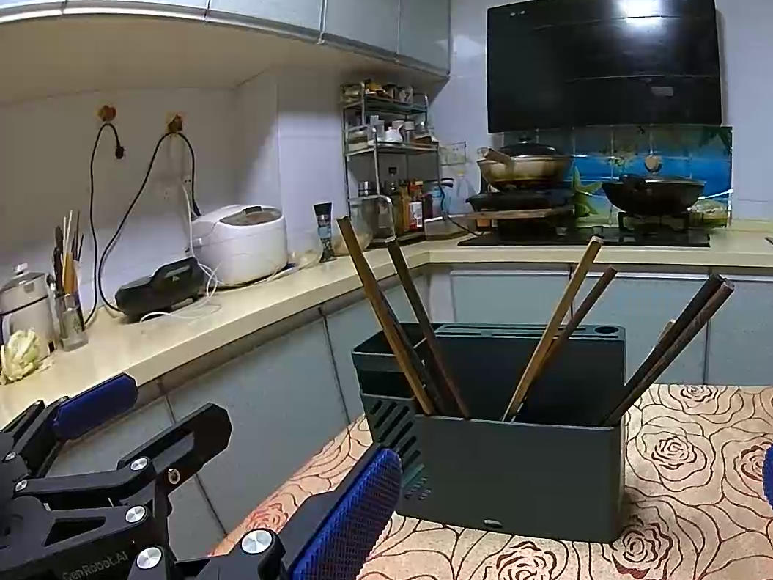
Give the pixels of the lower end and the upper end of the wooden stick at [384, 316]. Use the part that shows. [432, 414] and [342, 216]
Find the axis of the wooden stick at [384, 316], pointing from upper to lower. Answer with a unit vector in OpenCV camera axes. x=0.37, y=0.83, z=0.42
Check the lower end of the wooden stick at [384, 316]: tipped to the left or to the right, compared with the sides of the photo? To the right.
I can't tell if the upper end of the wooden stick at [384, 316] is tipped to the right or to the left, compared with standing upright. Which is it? To the left.
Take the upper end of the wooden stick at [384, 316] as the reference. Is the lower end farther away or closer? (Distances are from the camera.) Farther away.
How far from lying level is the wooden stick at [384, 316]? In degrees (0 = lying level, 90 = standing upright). 70 deg.
